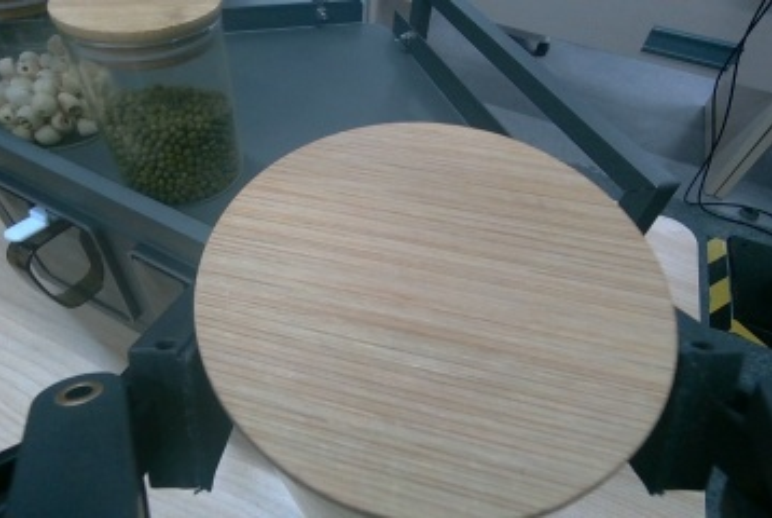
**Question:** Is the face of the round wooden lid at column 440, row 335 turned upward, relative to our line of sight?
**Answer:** Yes

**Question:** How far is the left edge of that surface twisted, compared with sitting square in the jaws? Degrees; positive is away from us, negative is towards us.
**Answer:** 1

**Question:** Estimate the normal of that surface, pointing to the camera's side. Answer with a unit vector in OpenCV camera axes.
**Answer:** (0.02, -0.54, -0.84)

